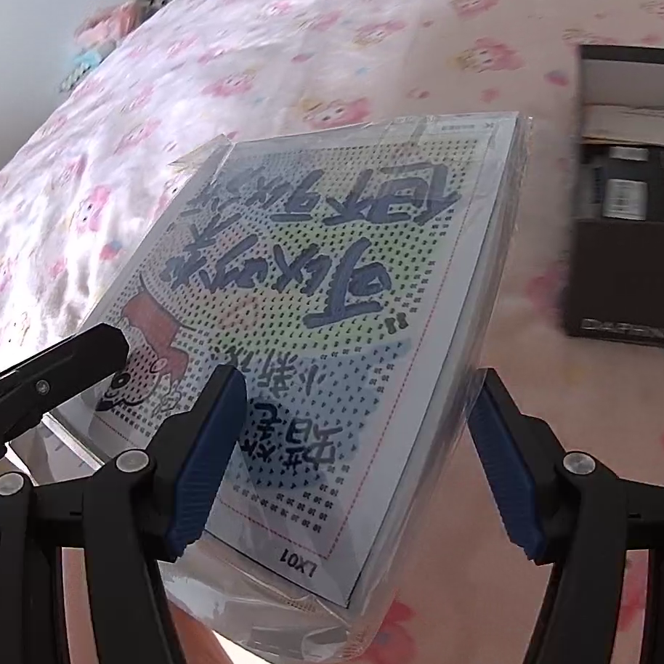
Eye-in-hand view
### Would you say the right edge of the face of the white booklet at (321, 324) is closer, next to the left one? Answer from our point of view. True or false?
True

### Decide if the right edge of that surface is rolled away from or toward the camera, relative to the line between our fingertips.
Toward the camera

